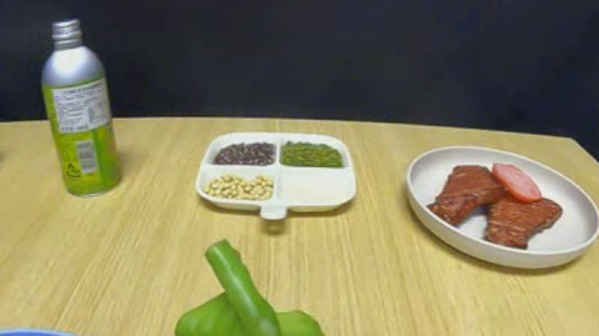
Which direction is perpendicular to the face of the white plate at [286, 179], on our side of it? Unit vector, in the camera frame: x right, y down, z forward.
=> x=0.01, y=-0.88, z=-0.48
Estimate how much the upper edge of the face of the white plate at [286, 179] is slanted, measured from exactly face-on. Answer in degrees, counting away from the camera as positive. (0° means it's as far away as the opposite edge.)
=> 60
